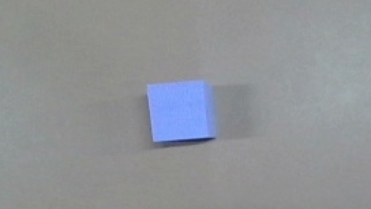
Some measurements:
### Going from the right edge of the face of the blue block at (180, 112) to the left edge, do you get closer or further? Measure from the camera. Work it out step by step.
Normal (right, down, forward): x=-0.20, y=-0.08, z=-0.98
Result: Further

